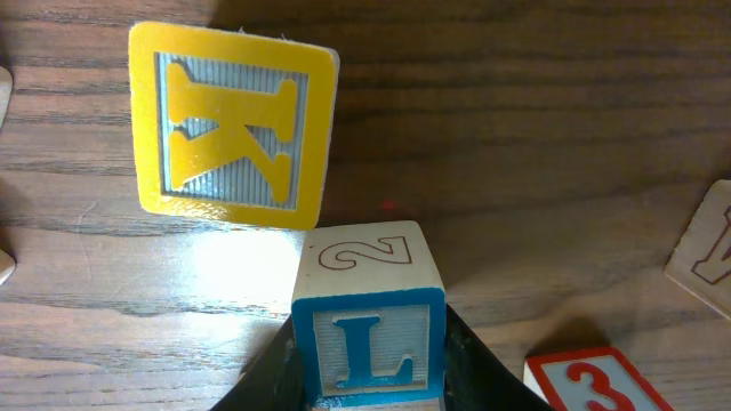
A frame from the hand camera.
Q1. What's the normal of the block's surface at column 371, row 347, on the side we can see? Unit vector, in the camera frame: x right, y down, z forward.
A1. x=0.05, y=0.29, z=-0.96

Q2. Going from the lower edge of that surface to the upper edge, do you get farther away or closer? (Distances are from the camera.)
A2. closer

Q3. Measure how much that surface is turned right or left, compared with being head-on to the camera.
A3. right by 4°

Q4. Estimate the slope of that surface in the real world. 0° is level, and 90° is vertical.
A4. 6°

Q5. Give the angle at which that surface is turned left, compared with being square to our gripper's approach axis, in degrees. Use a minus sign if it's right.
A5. -3

